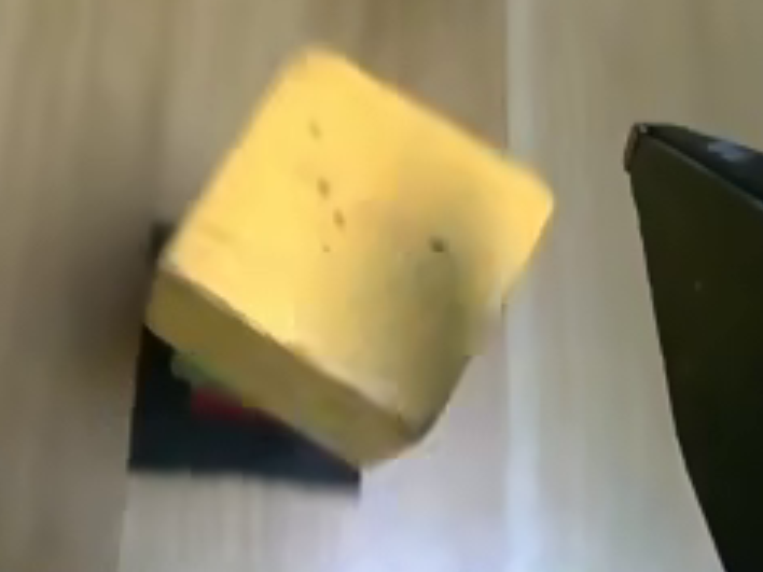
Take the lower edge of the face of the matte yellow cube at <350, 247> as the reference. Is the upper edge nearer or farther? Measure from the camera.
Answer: farther
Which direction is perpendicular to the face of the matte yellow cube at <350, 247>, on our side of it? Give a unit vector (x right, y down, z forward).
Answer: x=0.25, y=-0.26, z=-0.93
